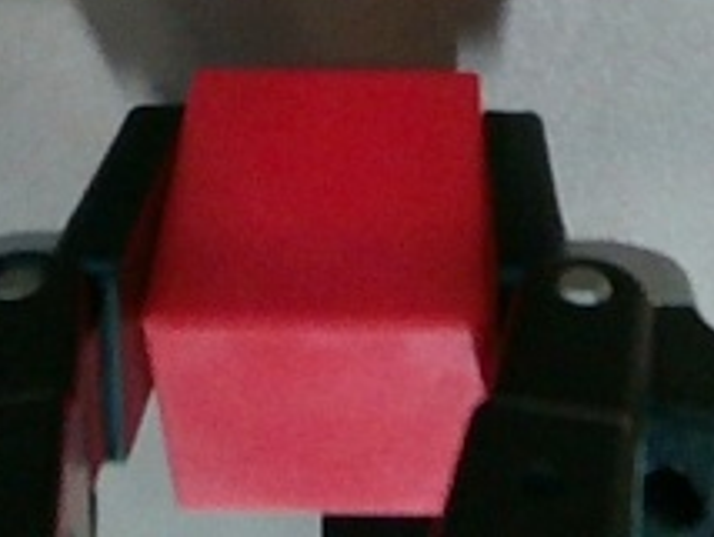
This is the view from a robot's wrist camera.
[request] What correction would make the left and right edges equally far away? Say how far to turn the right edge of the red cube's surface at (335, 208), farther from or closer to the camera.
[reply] Turn it 3 degrees farther from the camera
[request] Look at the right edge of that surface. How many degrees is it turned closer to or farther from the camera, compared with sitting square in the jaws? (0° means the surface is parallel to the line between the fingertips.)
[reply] 1 degree farther
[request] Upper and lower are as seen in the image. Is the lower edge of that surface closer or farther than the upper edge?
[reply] Closer
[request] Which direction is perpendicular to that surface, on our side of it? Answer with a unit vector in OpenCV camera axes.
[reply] [-0.03, -0.59, -0.81]
